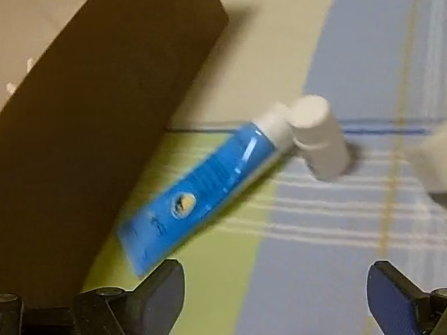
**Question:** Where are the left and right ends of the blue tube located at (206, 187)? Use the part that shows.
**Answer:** (122, 258) and (292, 116)

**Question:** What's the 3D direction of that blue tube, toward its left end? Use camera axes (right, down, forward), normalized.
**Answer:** x=-0.76, y=0.63, z=0.13

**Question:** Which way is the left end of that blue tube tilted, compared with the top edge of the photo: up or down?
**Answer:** Down.

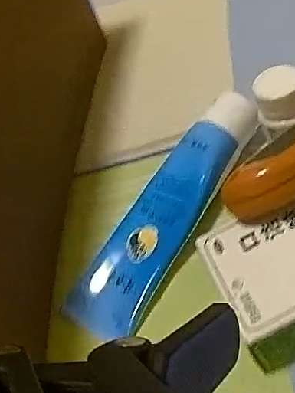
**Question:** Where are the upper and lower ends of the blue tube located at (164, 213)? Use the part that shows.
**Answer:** (244, 96) and (90, 333)

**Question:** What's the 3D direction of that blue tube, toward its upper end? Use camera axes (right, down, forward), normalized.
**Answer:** x=0.56, y=-0.81, z=0.15

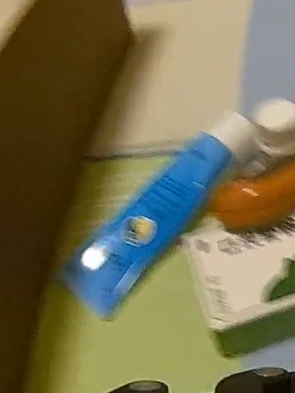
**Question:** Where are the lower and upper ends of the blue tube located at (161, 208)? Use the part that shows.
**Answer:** (79, 298) and (249, 121)

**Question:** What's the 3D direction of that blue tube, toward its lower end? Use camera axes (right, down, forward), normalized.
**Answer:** x=-0.70, y=0.70, z=-0.13

